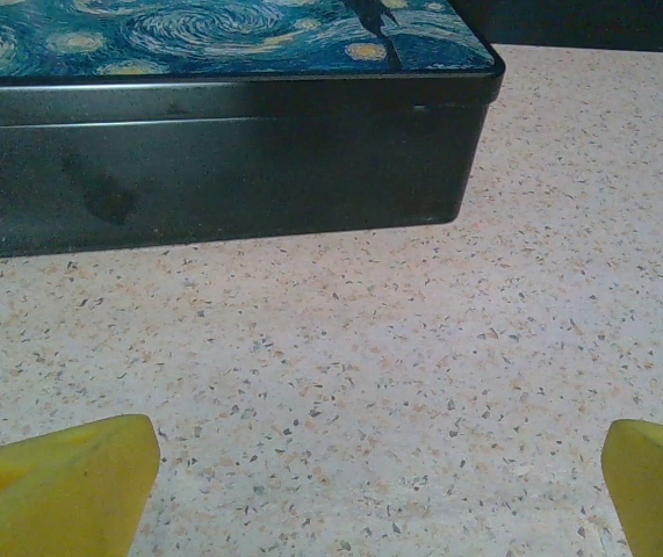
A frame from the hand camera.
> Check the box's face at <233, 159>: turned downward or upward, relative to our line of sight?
Downward.
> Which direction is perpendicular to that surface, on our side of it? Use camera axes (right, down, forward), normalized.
(0.13, 0.76, -0.63)
